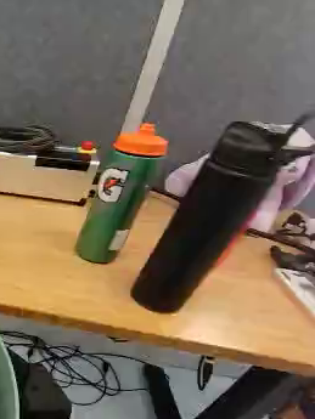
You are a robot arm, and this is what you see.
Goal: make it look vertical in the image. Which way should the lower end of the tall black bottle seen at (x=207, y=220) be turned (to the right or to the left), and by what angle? Turn it 31 degrees to the right.
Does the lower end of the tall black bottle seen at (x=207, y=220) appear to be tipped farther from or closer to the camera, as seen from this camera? Farther from the camera.
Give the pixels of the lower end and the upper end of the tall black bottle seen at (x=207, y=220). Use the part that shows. (x=150, y=308) and (x=274, y=106)
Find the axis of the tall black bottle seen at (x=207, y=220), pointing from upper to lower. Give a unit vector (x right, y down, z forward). x=-0.33, y=0.88, z=0.33
